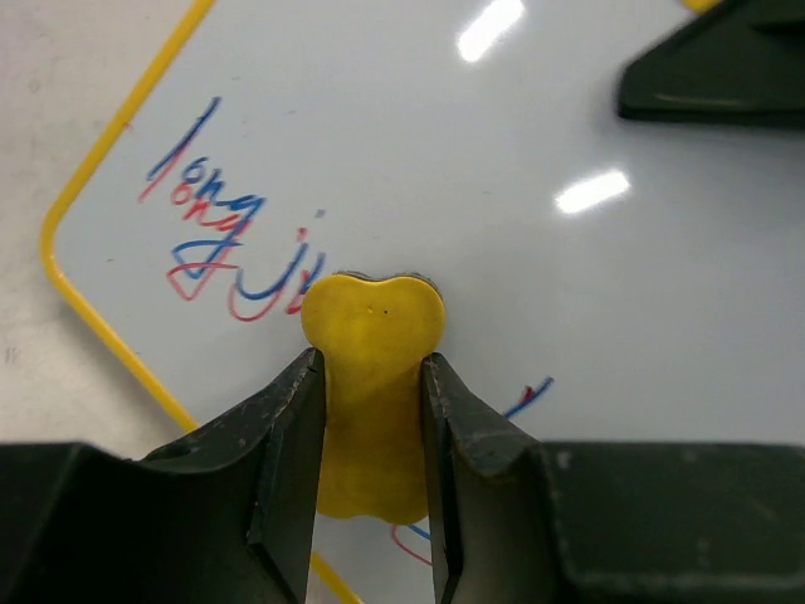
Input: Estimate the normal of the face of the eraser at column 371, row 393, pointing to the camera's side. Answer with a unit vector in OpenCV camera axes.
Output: x=-0.05, y=0.06, z=-1.00
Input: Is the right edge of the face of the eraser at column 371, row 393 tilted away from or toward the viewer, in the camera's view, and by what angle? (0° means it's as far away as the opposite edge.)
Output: 7 degrees toward
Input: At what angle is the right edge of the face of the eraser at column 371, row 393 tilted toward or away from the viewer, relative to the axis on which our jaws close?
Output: 4 degrees toward
